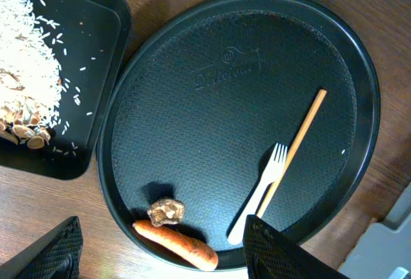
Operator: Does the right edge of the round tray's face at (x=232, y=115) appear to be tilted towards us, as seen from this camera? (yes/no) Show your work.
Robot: Normal (right, down, forward): x=0.30, y=0.32, z=-0.90
Result: No.
